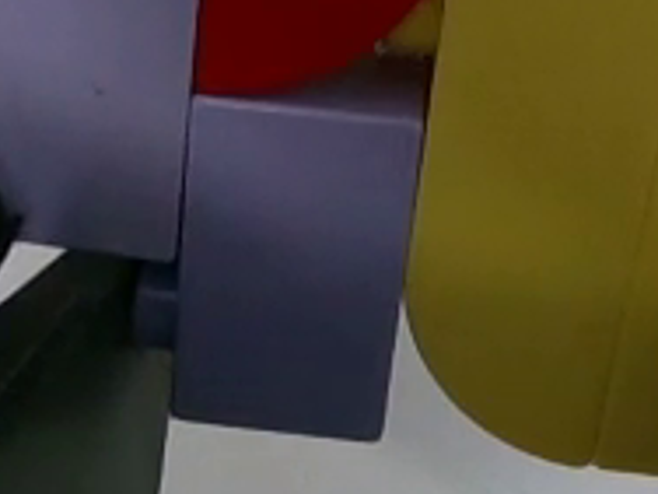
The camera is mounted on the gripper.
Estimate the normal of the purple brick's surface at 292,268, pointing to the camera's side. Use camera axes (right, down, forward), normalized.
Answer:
(-0.09, 0.47, -0.88)
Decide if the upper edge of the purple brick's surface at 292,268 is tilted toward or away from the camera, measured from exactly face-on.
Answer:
toward
